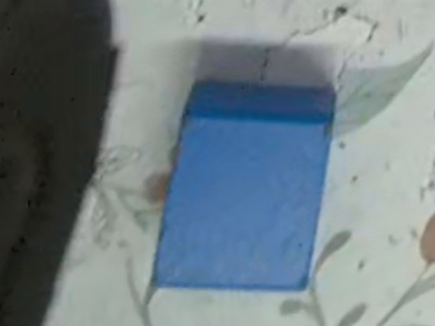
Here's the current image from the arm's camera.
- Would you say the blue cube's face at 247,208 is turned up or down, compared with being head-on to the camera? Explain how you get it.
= Normal (right, down, forward): (-0.10, 0.35, -0.93)
Result: Down.
